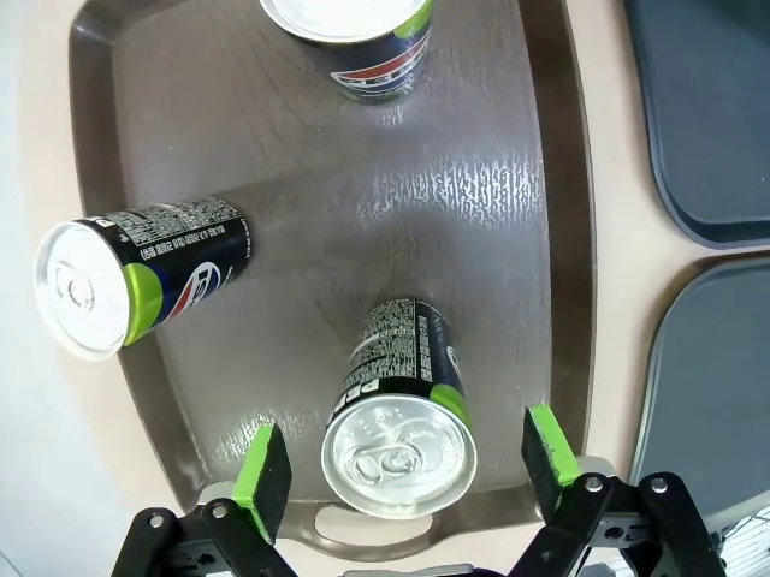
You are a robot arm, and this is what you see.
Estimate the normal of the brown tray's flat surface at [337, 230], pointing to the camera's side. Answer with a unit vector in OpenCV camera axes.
x=-0.06, y=0.26, z=-0.96

